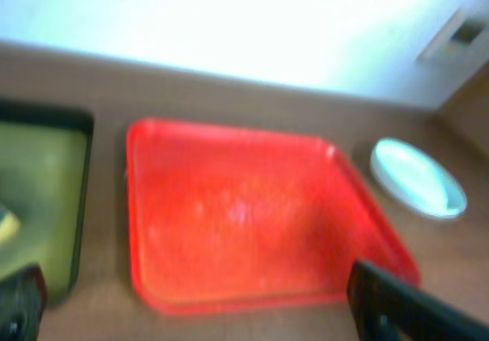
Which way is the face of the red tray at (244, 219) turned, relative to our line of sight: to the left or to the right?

To the right.

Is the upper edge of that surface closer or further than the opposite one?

Further.

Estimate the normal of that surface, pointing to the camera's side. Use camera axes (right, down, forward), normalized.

(0.39, -0.66, -0.64)

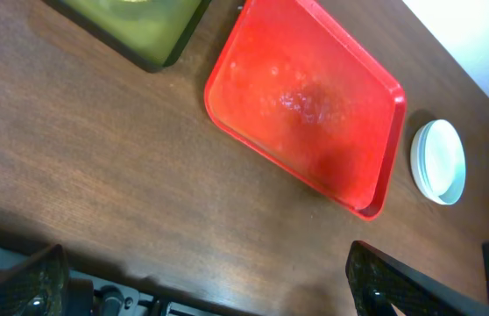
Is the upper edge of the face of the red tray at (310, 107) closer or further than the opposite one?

Further.

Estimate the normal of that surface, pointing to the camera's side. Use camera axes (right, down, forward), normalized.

(0.55, -0.07, -0.83)

